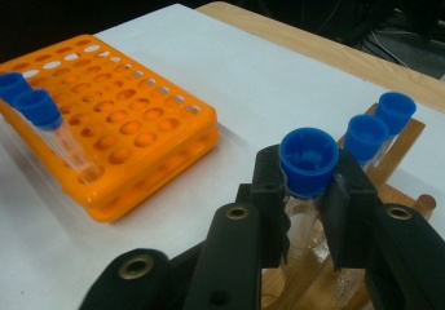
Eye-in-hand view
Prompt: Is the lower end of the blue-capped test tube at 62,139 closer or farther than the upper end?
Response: farther

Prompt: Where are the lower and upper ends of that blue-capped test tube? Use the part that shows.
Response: 96,179 and 22,93

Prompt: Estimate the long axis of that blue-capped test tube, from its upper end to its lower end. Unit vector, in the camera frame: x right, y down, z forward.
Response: x=0.10, y=0.60, z=0.79

